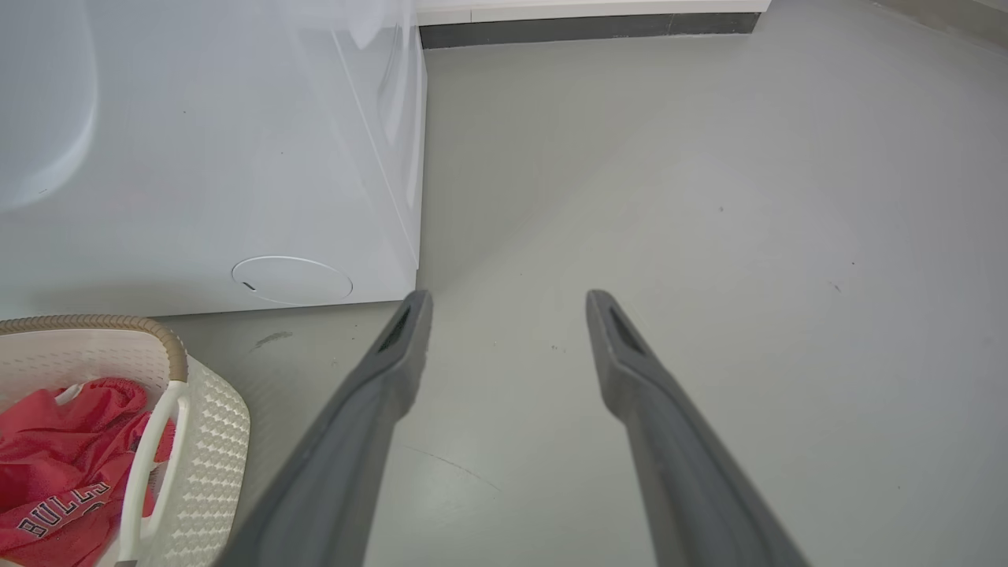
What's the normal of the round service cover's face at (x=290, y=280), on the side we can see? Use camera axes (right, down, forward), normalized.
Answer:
(0.09, 0.88, -0.47)
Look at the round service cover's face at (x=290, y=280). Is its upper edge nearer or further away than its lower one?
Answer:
nearer
